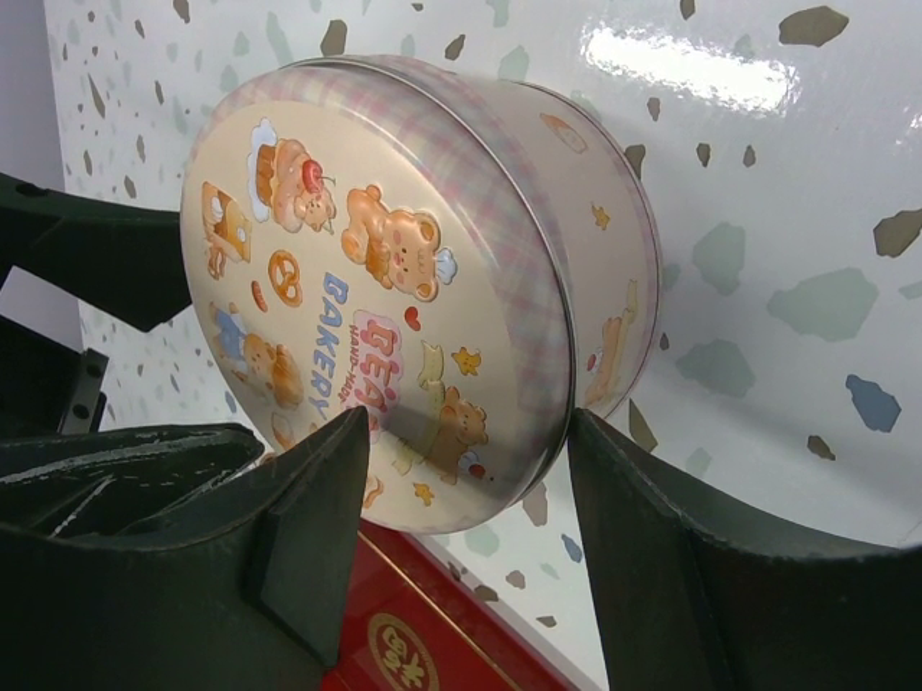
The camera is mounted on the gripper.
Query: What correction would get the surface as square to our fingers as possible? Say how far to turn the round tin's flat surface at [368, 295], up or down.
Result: Turn it down by 22 degrees.
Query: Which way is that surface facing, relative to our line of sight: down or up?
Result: Down.
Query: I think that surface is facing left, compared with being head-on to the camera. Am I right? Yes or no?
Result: Yes.
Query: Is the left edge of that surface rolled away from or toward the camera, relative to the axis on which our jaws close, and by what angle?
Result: Away by 33 degrees.
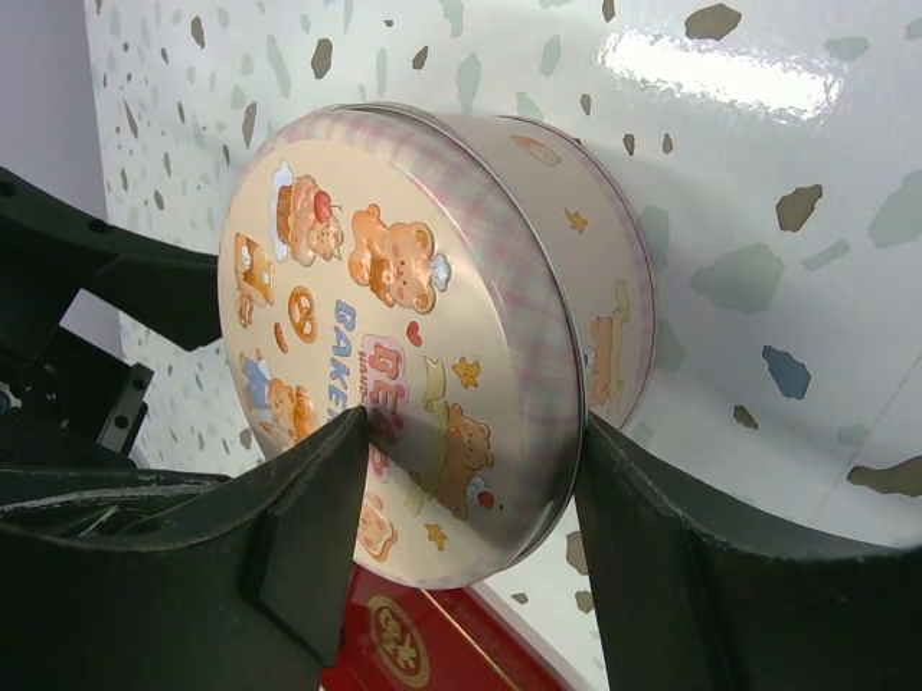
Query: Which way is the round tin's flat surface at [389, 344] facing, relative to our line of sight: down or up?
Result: Down.
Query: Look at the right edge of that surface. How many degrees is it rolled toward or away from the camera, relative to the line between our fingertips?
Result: Toward by 38 degrees.
